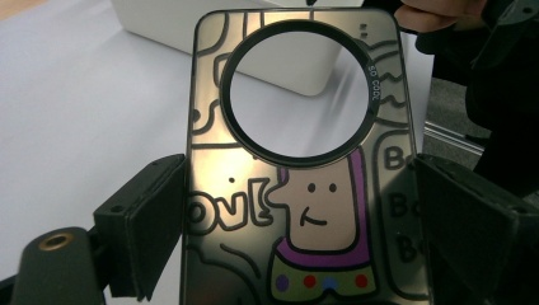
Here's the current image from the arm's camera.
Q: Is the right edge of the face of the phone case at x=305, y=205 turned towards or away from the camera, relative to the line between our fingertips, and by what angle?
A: Towards by 1°
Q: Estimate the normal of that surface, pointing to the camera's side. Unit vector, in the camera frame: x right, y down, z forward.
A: (-0.02, -0.23, -0.97)
